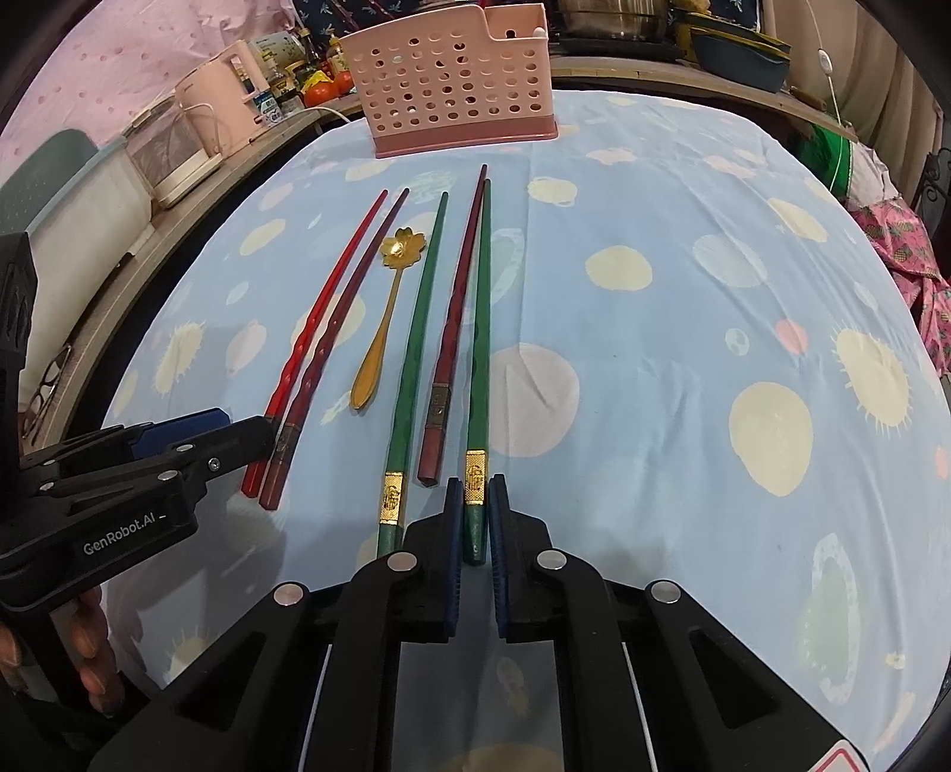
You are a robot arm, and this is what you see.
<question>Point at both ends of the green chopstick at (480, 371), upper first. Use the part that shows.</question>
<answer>(487, 179) and (472, 565)</answer>
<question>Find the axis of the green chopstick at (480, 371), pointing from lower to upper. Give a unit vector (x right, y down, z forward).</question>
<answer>x=0.04, y=-0.84, z=0.54</answer>
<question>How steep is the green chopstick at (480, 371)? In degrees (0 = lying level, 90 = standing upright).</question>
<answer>1°</answer>
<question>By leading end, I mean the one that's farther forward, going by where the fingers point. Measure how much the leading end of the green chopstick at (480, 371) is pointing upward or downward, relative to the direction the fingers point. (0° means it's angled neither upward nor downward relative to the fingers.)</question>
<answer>up by 45°</answer>
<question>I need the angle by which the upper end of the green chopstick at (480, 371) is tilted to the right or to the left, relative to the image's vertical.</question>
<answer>right by 2°</answer>
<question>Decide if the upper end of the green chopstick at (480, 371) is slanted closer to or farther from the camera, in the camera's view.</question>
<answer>farther</answer>
